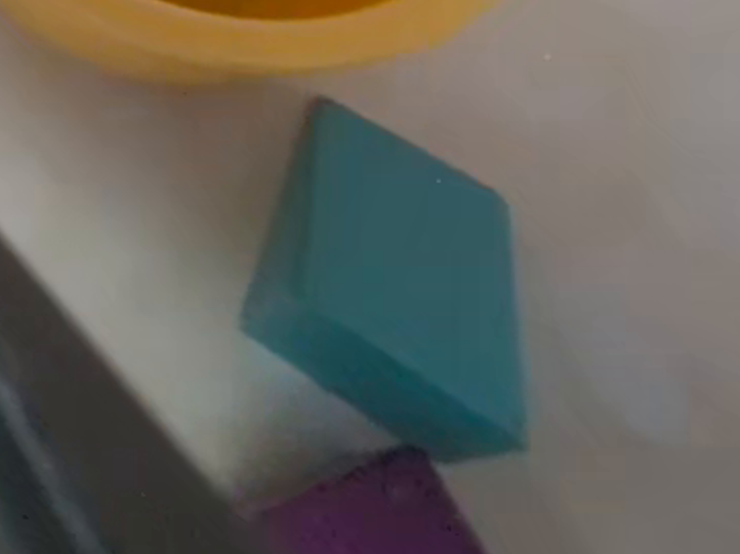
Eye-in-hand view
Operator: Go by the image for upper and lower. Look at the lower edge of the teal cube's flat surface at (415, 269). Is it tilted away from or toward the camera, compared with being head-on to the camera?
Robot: Toward
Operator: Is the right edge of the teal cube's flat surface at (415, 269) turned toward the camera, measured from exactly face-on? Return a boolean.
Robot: False
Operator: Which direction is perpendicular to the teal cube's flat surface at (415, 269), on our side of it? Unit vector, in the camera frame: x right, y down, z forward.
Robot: (0.47, -0.72, -0.51)
